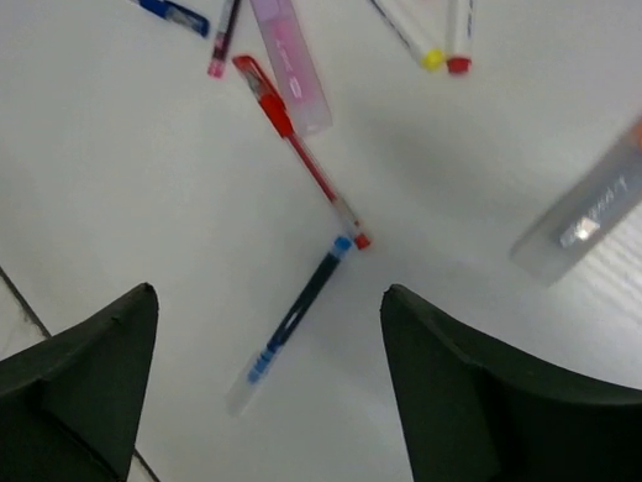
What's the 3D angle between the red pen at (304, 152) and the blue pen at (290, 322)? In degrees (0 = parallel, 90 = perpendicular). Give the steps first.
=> Ends: upper (238, 55); lower (367, 247)
Axis, lower to upper (right, down, forward): (-0.53, -0.83, 0.15)
Other ends: upper (347, 238); lower (228, 410)
Other axis, lower to upper: (0.53, -0.80, -0.28)
Result: 70 degrees
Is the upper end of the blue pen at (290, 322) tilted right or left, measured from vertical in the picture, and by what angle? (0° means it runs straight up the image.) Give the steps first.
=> Ends: upper (347, 238); lower (228, 410)
Result: right by 35 degrees
